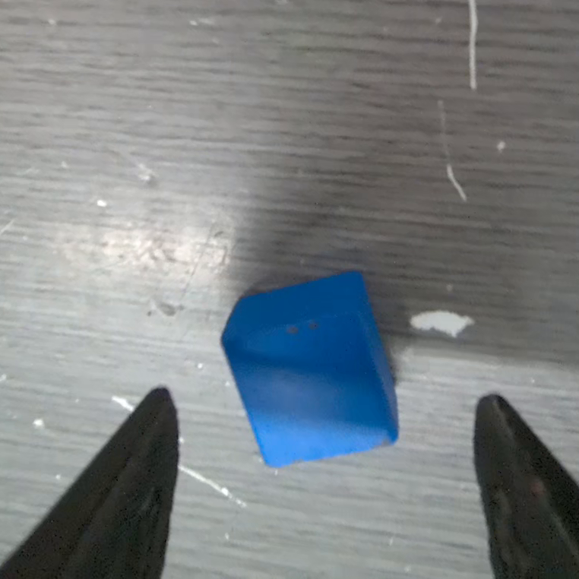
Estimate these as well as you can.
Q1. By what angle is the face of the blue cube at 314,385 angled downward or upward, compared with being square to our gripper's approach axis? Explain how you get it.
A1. Normal (right, down, forward): (-0.14, 0.48, -0.86)
Fingers: (0.05, -0.68, 0.73)
Result: 14 degrees upward

